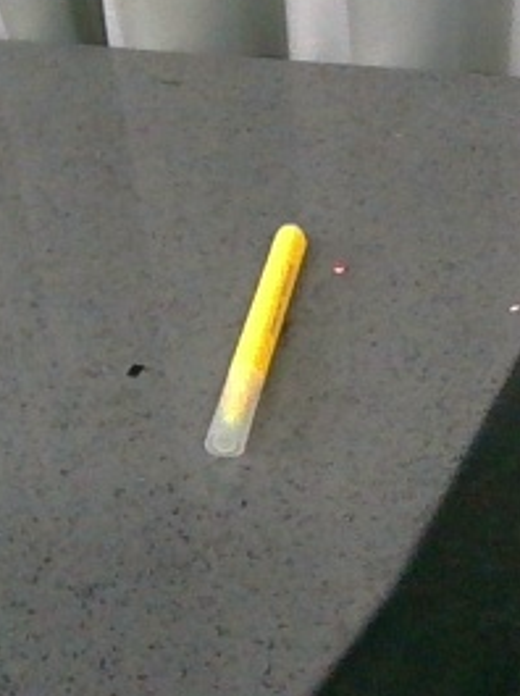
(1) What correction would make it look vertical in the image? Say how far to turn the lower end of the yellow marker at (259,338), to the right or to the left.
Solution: Turn it 19 deg right
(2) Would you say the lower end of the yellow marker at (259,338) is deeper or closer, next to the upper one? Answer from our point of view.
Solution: Closer
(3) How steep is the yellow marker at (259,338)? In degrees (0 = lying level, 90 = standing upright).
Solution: 3 deg
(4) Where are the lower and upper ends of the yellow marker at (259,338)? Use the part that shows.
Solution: (219,456) and (297,225)
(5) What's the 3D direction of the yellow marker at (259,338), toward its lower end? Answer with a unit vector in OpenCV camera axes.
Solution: x=-0.22, y=0.70, z=-0.68
